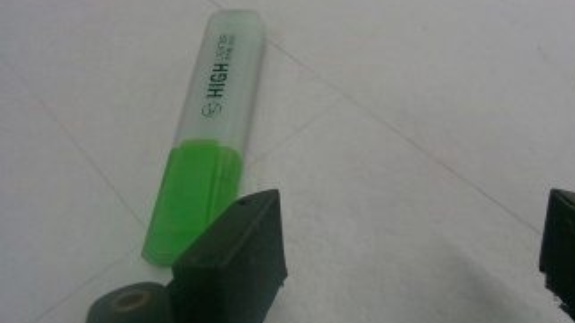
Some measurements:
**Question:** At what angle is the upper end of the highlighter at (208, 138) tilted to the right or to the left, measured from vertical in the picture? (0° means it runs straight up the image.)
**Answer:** 16 deg to the right.

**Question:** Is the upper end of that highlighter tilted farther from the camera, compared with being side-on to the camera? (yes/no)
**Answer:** Yes.

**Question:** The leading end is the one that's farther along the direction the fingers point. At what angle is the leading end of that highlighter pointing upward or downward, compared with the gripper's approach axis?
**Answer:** 41 deg upward.

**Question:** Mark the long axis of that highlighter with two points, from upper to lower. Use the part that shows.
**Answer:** (246, 7) and (171, 268)

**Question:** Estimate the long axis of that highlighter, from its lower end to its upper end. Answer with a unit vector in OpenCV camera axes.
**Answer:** x=0.12, y=-0.81, z=0.57

